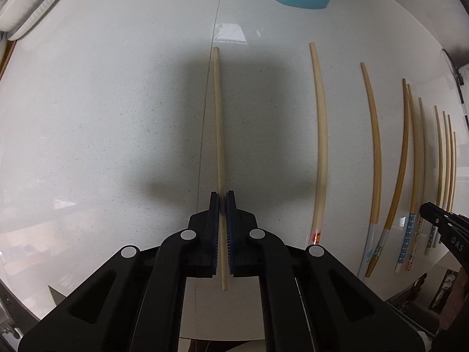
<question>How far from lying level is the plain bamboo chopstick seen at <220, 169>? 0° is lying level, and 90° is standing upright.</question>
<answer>1°</answer>
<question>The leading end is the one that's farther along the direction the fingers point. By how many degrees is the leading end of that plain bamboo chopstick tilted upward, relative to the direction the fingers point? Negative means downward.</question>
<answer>70</answer>
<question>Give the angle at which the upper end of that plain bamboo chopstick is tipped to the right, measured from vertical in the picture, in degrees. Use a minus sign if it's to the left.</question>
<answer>-2</answer>
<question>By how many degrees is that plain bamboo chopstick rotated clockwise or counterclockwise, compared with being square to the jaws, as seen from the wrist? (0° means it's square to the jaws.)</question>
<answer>2° counterclockwise</answer>
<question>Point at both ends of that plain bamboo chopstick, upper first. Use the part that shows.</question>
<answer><216, 47> and <224, 290></answer>
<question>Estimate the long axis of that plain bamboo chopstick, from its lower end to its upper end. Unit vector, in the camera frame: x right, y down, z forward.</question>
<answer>[-0.04, -1.00, -0.03]</answer>
